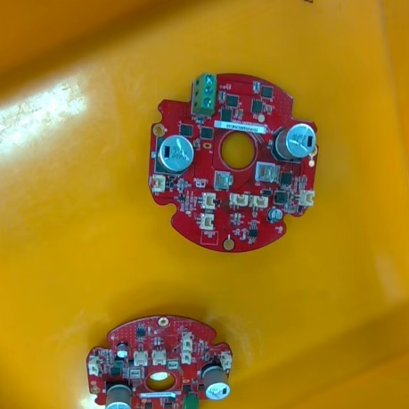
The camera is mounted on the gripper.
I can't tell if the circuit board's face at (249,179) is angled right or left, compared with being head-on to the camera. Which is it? right
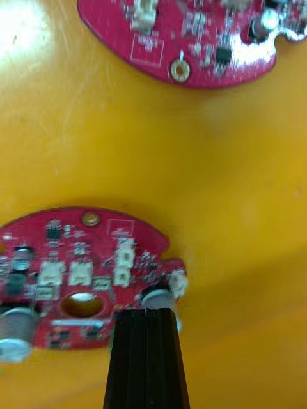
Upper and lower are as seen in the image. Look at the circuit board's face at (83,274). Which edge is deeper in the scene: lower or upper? lower
